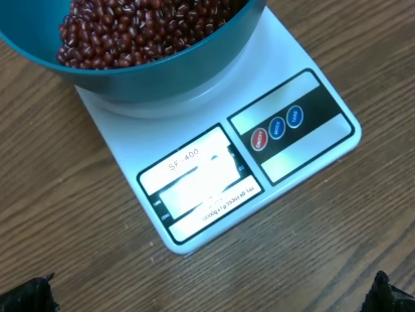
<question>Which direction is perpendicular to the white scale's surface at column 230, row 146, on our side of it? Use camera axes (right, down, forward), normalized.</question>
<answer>x=-0.09, y=-0.25, z=-0.96</answer>
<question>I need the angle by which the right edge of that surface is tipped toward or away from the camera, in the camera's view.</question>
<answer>1° toward.</answer>
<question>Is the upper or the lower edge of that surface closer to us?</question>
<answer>Lower.</answer>
